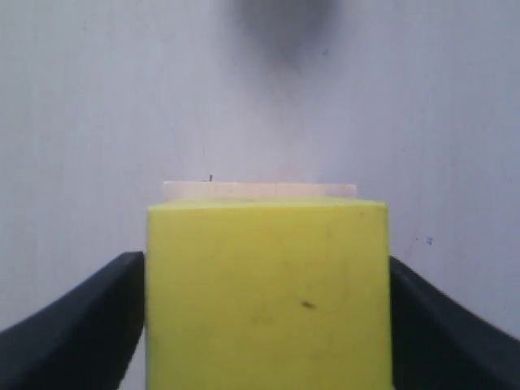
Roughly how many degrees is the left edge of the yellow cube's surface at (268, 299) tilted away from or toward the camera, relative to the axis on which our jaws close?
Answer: toward by 3 degrees
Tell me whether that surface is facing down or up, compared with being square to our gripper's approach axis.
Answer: up
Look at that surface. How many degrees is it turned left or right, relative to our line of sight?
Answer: right by 5 degrees
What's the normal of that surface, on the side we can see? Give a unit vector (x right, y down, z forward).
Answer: x=0.06, y=0.02, z=-1.00
